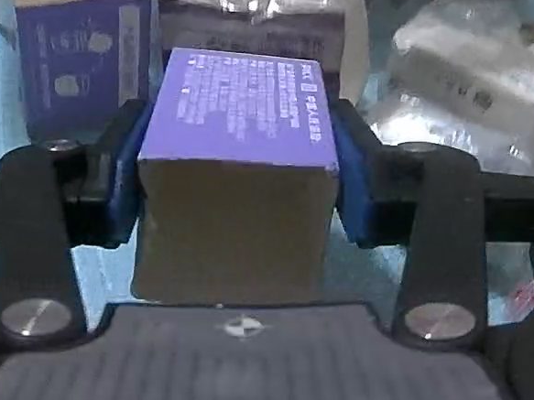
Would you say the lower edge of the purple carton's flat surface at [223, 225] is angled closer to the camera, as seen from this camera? No.
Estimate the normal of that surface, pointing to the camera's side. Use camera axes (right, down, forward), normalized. (-0.01, 0.55, -0.84)
